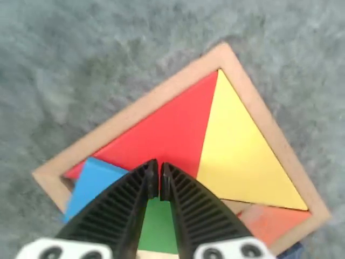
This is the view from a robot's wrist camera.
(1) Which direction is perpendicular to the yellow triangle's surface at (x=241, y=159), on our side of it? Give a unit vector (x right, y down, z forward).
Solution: (0.07, 0.11, -0.99)
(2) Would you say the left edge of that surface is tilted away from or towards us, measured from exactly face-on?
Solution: Towards.
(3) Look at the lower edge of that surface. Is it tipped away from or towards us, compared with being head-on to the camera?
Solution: Away.
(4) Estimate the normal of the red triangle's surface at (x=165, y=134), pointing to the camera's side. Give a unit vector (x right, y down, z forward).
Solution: (0.07, 0.11, -0.99)
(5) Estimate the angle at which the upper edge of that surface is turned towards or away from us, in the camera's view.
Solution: 7° towards.
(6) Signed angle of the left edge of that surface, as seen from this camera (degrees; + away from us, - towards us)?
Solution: -3
